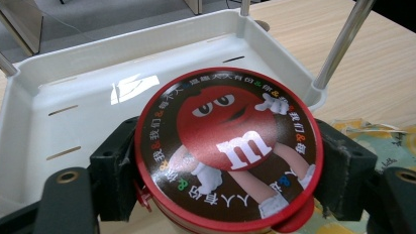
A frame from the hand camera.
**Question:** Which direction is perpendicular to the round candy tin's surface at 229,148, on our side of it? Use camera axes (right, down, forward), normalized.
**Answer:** (0.01, -0.57, -0.82)

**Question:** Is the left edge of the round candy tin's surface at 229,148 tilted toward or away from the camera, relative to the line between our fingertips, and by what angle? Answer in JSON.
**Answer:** {"direction": "none", "degrees": 0}

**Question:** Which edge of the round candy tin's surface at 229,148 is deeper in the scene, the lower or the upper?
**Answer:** The upper edge

